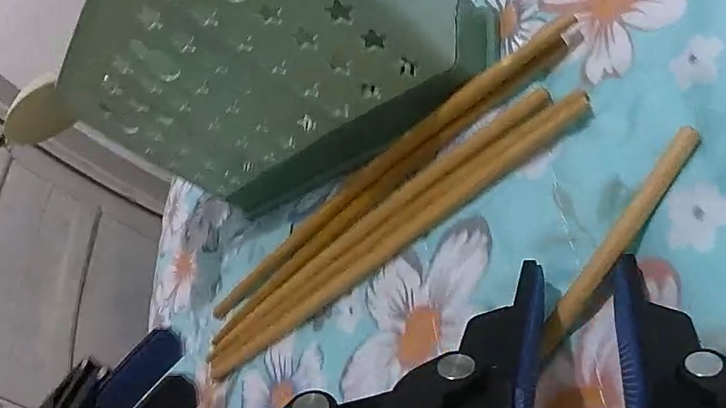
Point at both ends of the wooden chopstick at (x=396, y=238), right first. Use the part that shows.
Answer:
(x=589, y=99) and (x=213, y=379)
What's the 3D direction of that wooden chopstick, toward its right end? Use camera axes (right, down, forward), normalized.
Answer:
x=0.67, y=-0.53, z=-0.52
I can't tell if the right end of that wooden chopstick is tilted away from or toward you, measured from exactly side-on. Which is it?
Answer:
Toward
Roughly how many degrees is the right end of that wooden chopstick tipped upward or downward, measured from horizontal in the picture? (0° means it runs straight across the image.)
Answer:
Up by 37 degrees
